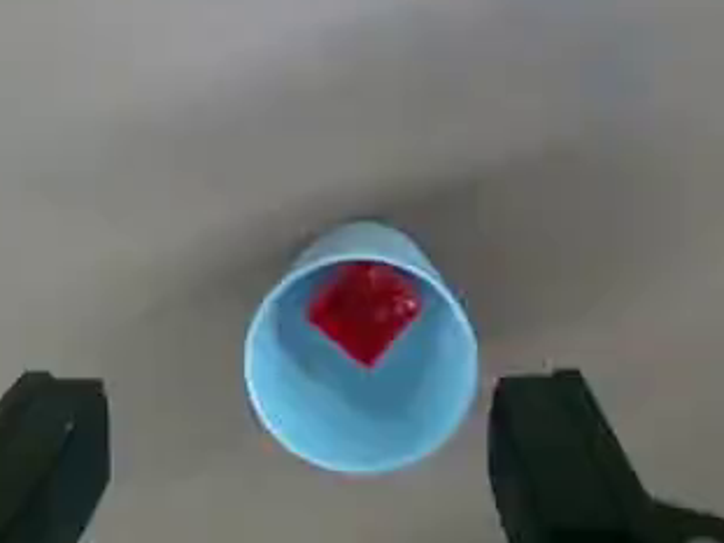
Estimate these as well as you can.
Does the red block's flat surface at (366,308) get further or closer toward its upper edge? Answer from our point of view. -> Closer
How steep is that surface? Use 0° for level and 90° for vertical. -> 7°
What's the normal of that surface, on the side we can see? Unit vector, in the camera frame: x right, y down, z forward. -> x=0.08, y=0.21, z=-0.97
